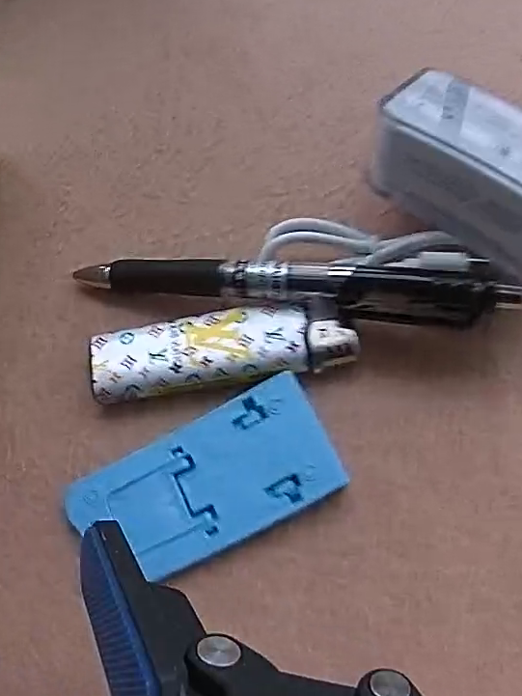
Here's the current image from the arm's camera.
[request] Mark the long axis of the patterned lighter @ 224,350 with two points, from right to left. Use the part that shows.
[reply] 357,328 and 89,371
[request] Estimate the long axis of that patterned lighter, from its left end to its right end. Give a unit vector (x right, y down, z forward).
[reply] (0.99, -0.16, 0.04)
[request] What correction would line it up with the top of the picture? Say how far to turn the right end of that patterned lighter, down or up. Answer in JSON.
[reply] {"turn": "down", "degrees": 9}
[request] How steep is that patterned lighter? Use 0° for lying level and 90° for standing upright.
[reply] 1 degree
